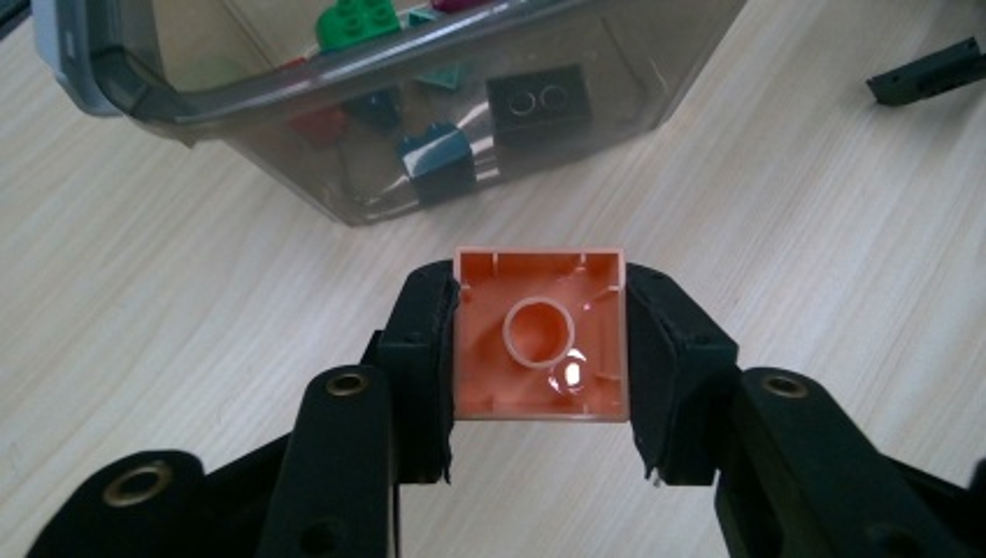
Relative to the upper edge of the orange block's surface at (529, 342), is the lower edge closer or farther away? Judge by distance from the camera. closer
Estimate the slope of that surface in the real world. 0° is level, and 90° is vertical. 4 degrees
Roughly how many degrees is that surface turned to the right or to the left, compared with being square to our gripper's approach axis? 0 degrees
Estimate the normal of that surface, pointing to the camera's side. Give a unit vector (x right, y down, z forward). (-0.01, -0.29, -0.96)
